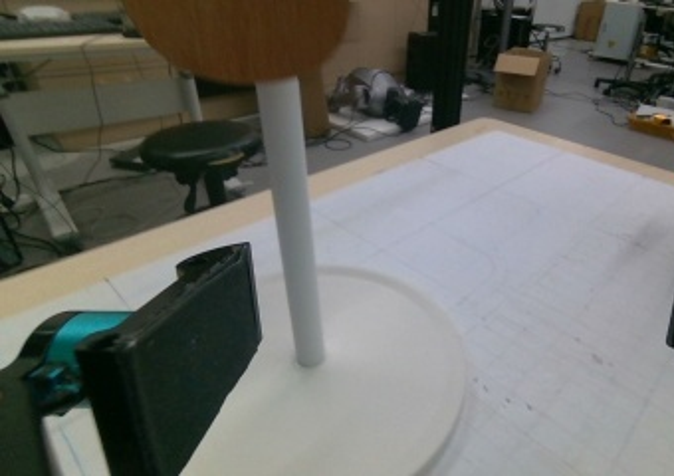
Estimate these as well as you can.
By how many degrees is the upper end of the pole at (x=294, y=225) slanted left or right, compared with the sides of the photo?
7 deg left.
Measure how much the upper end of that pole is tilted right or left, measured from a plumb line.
0 deg.
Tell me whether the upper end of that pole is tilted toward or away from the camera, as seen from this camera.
Toward the camera.
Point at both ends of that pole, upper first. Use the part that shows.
(x=277, y=78) and (x=311, y=366)
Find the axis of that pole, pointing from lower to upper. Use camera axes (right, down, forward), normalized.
[-0.05, -0.85, -0.52]
